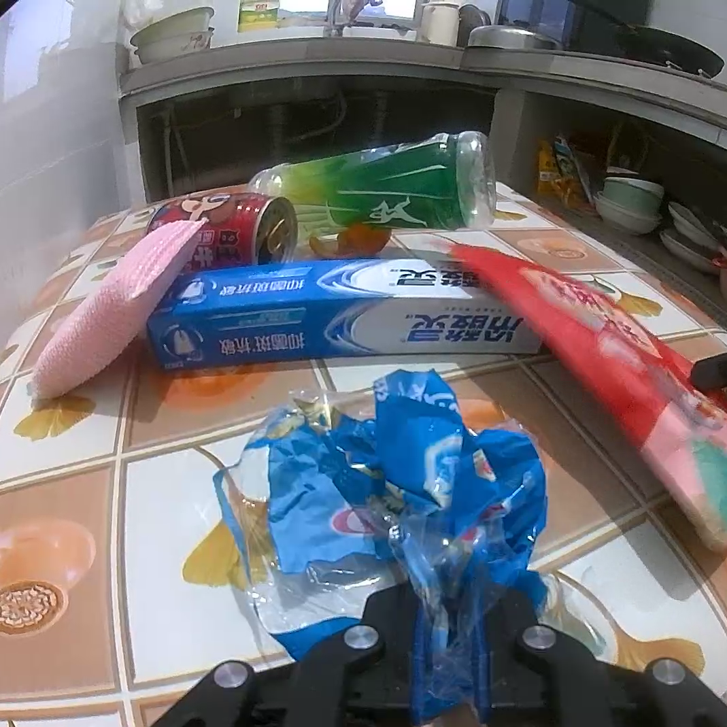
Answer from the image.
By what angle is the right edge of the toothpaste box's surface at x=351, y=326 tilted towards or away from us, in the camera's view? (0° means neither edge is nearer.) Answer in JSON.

{"direction": "none", "degrees": 0}

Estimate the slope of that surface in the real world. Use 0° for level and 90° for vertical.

88°

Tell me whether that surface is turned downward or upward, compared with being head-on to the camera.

Down

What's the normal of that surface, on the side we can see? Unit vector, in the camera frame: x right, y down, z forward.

x=0.02, y=0.57, z=-0.82

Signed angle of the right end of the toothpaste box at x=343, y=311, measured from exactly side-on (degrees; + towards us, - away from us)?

4

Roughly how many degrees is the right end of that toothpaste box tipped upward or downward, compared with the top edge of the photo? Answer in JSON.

{"direction": "none", "degrees": 0}

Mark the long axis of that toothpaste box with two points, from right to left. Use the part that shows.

x=541, y=322 and x=147, y=324

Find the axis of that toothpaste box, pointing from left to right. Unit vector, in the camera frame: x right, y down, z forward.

x=1.00, y=0.01, z=-0.01

